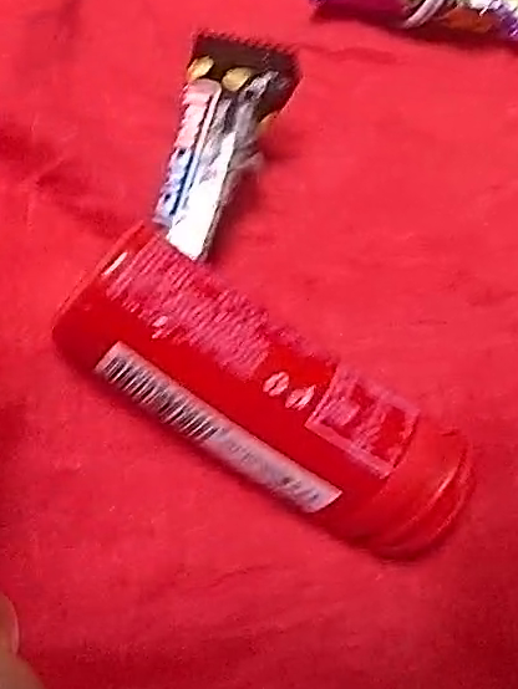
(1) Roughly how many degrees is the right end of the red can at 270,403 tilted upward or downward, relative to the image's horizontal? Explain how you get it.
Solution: Ends: right 459,514; left 92,273
Result: 33° downward
